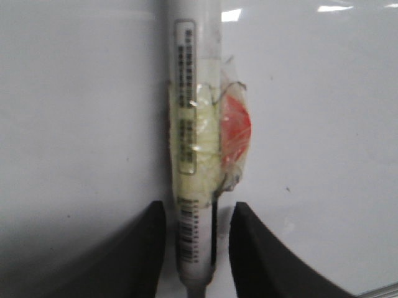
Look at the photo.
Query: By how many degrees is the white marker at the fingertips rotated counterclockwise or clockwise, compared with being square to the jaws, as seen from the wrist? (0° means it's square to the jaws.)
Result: Counterclockwise by 3 degrees
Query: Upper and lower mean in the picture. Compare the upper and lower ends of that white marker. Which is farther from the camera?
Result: The lower end
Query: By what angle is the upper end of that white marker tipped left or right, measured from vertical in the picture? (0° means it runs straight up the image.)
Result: Left by 1 degree
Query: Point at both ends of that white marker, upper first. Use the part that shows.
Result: <193, 0> and <196, 297>
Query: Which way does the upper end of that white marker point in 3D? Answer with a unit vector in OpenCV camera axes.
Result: [-0.01, -0.95, -0.32]
